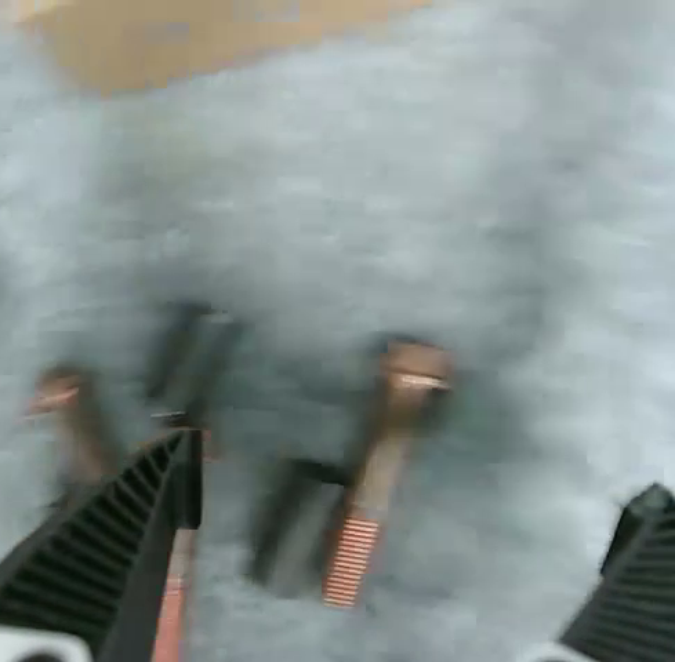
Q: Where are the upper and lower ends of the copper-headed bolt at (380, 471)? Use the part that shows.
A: (422, 343) and (336, 608)
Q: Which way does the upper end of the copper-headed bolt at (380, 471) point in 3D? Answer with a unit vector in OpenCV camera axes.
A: [0.30, -0.95, -0.03]
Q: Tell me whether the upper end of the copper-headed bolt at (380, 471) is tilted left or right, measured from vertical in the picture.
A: right
